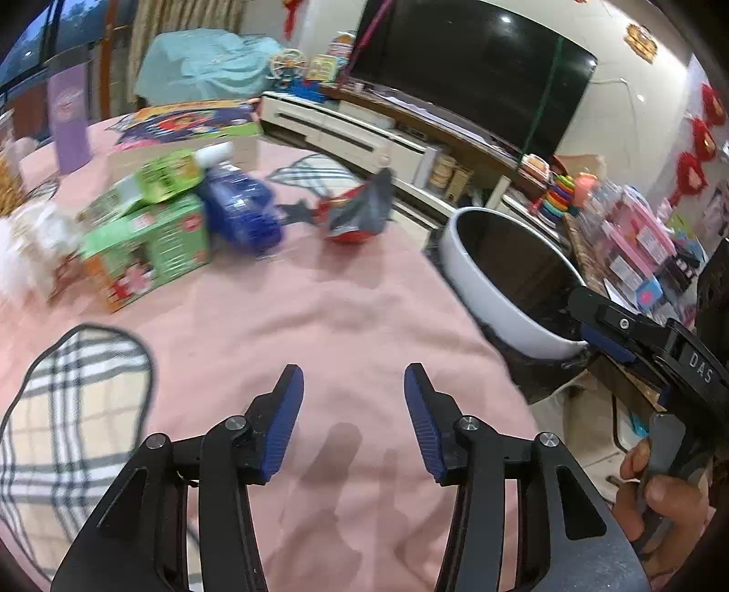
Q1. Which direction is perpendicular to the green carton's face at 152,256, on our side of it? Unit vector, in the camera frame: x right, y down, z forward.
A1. (0.74, 0.56, -0.37)

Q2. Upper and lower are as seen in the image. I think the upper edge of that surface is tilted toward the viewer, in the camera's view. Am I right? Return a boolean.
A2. True

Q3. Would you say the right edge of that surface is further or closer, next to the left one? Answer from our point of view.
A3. Further.

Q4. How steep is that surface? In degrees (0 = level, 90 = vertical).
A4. 84 degrees.

